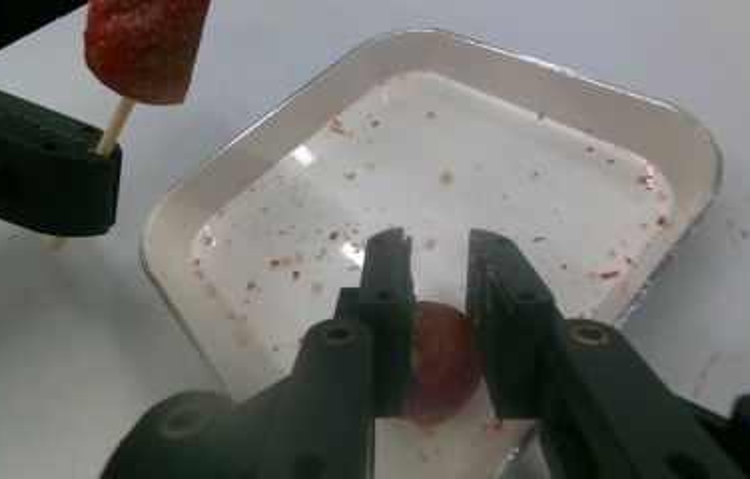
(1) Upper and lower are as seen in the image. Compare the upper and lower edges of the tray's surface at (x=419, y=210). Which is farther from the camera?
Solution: upper
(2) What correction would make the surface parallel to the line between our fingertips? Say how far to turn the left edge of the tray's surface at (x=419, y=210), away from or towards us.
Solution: turn it towards us by 14°
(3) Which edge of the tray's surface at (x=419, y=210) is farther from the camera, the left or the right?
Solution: left
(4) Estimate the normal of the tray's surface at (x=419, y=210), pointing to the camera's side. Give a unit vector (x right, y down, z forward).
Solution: (-0.28, -0.56, -0.78)
